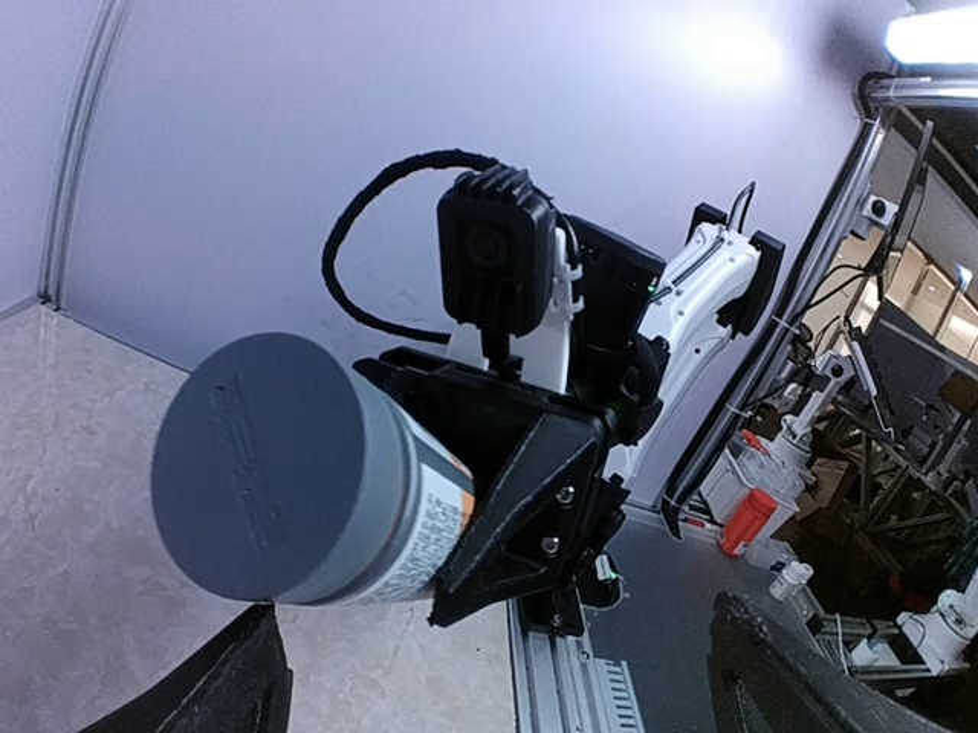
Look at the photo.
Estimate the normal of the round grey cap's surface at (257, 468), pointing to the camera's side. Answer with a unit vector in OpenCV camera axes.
[-0.25, -0.34, -0.91]
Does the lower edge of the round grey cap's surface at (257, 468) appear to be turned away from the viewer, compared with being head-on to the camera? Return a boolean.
False
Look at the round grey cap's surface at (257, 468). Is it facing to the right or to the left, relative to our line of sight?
Left.
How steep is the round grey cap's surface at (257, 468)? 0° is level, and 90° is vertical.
60°.
